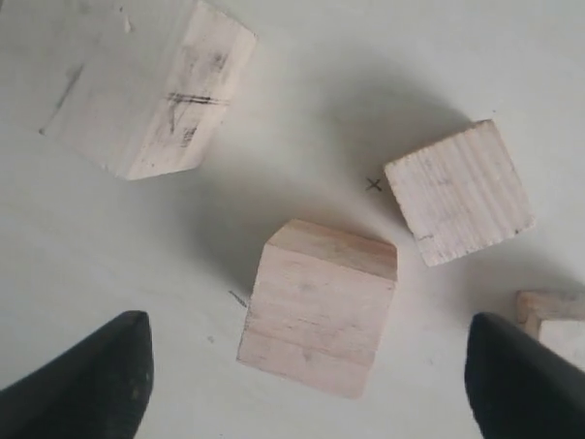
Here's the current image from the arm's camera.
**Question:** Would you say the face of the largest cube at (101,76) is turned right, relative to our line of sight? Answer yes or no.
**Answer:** no

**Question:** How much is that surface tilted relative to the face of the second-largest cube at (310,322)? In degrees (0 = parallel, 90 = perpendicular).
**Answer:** 3 deg

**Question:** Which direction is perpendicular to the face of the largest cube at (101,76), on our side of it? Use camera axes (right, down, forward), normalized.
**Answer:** [-0.17, 0.20, -0.96]

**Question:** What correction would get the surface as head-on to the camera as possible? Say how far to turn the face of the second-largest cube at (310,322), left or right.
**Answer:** turn it 11 deg right

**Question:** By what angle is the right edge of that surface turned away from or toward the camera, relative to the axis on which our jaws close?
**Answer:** 12 deg toward

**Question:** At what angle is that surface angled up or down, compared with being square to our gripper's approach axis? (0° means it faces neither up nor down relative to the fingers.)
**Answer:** 11 deg up

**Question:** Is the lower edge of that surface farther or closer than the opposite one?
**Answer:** farther

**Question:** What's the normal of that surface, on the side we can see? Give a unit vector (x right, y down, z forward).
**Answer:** [-0.22, 0.17, -0.96]

